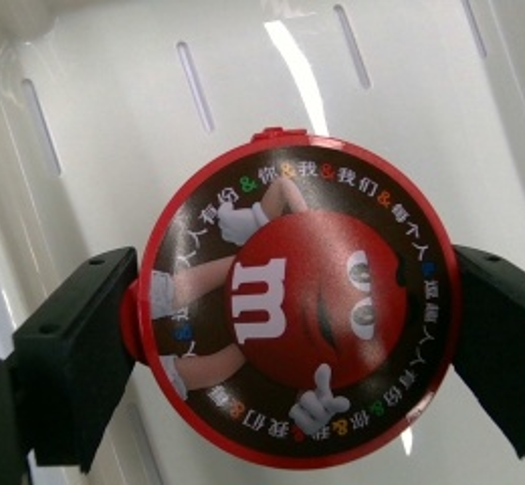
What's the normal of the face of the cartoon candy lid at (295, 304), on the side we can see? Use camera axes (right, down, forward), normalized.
[0.08, -0.02, -1.00]
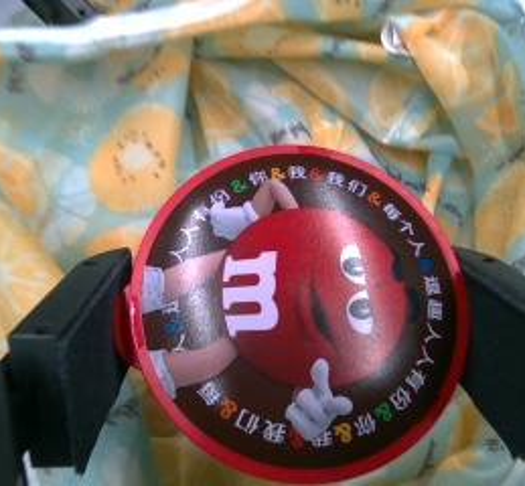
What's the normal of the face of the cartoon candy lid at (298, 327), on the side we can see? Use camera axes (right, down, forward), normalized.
[0.07, -0.20, -0.98]
